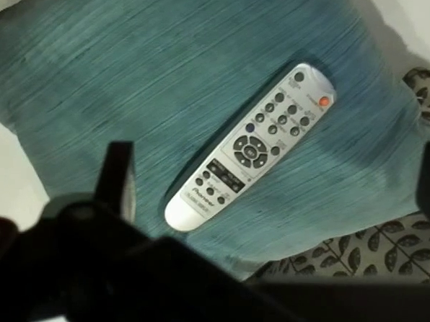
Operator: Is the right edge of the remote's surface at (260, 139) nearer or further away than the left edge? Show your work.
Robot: Normal (right, down, forward): x=0.17, y=0.31, z=-0.94
Result: further away
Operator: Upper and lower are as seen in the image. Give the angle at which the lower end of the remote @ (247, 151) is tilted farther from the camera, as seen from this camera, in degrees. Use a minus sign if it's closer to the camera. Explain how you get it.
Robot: Ends: lower (172, 228); upper (322, 73)
Axis, upper to lower (right, down, forward): x=-0.69, y=0.72, z=0.12
Result: 4
